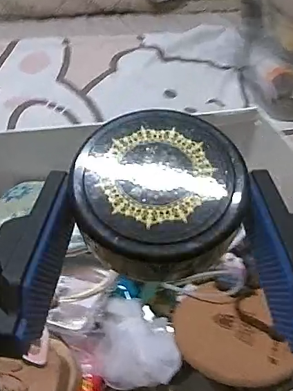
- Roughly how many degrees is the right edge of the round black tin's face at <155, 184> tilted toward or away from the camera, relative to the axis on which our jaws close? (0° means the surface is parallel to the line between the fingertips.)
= away from the camera by 1 degree
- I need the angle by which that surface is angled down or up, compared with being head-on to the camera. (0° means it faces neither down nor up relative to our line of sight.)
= up by 31 degrees
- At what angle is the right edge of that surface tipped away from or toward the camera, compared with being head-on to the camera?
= away from the camera by 2 degrees
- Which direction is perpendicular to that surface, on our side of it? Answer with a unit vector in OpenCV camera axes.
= x=0.01, y=-0.49, z=-0.87
